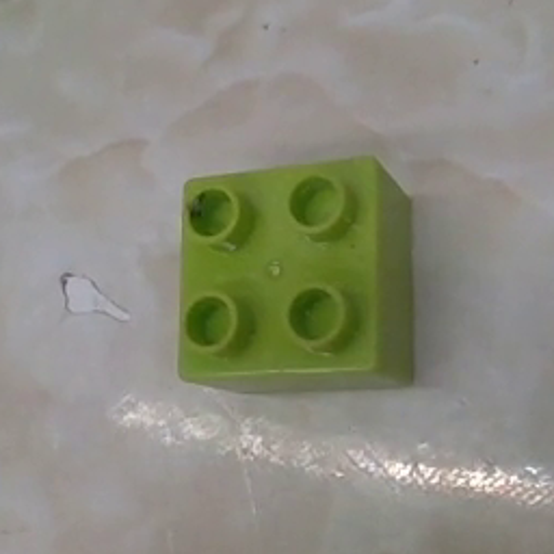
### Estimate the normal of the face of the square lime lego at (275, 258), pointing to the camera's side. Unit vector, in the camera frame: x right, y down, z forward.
(-0.38, -0.28, -0.88)

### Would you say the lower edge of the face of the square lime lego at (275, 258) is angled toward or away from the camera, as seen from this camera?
Toward.

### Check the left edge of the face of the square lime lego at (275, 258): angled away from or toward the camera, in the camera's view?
Away.

